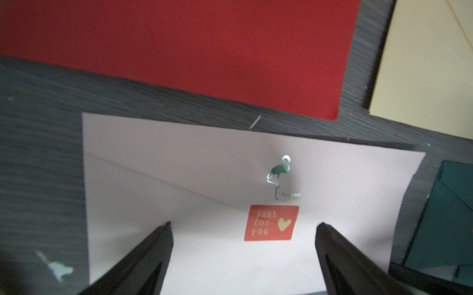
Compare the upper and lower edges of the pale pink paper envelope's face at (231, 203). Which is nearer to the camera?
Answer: the upper edge
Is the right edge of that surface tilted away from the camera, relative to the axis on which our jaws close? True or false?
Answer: true
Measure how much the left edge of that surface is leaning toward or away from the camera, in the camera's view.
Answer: 13 degrees toward the camera
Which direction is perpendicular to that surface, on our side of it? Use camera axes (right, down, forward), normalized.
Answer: [0.21, 0.25, -0.95]
